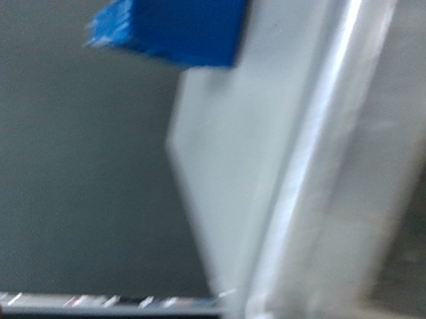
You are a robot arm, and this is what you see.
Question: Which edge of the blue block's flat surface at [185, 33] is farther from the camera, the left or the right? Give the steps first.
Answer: Normal (right, down, forward): (0.45, 0.39, -0.80)
Result: Right.

